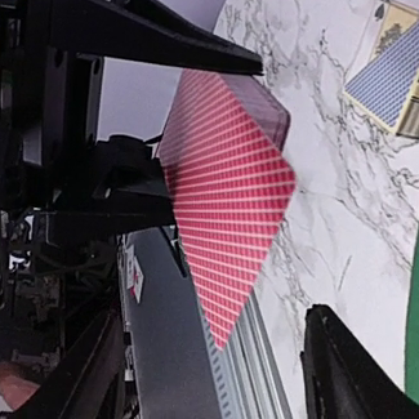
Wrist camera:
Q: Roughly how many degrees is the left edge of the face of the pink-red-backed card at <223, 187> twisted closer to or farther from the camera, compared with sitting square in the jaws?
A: 69° farther from the camera
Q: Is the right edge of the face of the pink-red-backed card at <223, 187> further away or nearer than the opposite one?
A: Nearer
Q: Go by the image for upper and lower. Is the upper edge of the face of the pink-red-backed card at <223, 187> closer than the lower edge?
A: No
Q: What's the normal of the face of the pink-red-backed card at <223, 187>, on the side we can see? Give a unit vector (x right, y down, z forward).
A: (-0.94, -0.09, -0.34)
